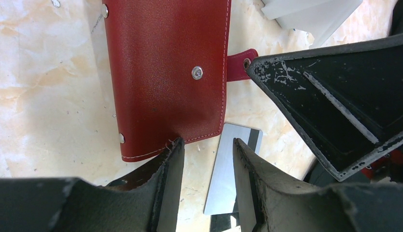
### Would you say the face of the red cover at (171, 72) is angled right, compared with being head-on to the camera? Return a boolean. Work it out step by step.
Normal (right, down, forward): x=0.51, y=0.27, z=-0.82
Result: True

